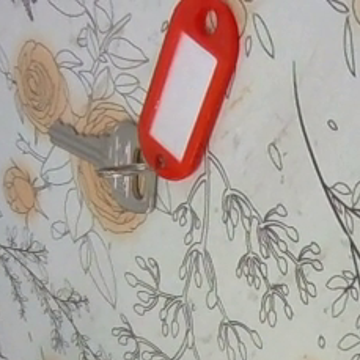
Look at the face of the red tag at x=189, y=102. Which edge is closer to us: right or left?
right
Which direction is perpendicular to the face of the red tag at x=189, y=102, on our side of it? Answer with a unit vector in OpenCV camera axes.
[-0.75, 0.03, -0.66]
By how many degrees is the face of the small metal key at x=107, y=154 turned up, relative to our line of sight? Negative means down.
0
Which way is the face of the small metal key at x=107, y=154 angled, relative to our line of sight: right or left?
left
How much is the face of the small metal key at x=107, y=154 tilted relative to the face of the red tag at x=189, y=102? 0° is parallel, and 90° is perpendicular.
3 degrees
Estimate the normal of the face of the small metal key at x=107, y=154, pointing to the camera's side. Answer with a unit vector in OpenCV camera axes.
[-0.79, 0.01, -0.62]
